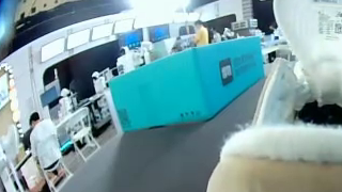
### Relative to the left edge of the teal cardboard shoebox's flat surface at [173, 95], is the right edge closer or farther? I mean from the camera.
Closer

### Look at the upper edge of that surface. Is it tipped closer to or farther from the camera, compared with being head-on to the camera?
Closer to the camera

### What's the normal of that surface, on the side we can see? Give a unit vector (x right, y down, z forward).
(-0.60, 0.33, -0.73)

